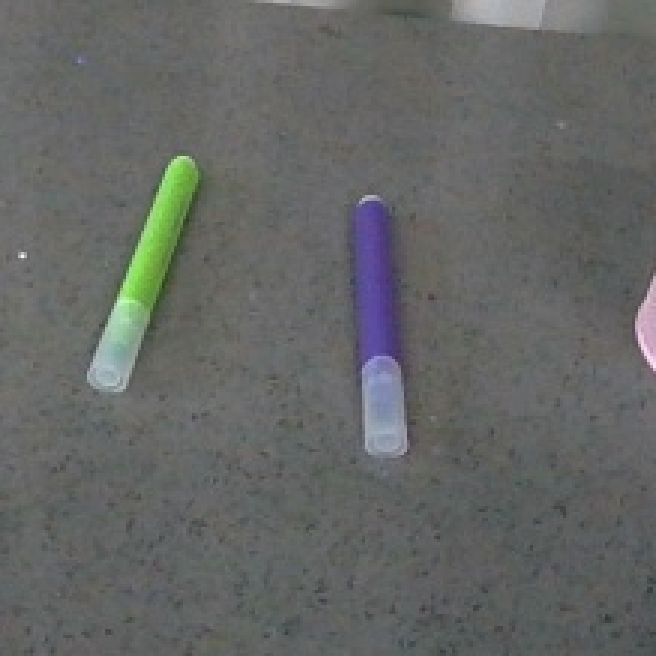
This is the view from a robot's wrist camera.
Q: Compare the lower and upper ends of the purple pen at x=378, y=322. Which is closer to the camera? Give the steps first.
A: Ends: upper x=369, y=196; lower x=386, y=454
Axis, lower to upper (right, down, forward): [-0.01, -0.70, 0.71]
Result: lower
